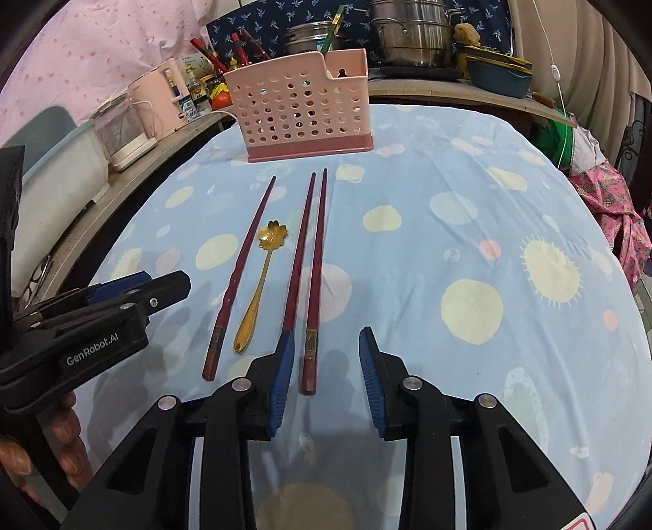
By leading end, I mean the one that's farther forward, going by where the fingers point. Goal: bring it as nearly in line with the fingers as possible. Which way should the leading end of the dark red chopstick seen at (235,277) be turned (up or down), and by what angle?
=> turn it down by 37°
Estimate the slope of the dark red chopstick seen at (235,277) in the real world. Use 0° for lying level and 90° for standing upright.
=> 1°
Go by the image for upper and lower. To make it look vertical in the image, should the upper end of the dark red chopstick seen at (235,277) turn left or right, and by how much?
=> turn it left by 18°
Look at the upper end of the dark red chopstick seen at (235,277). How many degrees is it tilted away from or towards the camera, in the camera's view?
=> away by 41°
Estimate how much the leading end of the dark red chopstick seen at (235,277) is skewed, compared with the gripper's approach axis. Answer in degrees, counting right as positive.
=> 4
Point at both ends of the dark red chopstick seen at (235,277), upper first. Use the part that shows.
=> (274,176) and (207,380)
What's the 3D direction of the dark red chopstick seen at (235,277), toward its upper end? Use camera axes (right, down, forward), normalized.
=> (0.06, -0.76, 0.65)
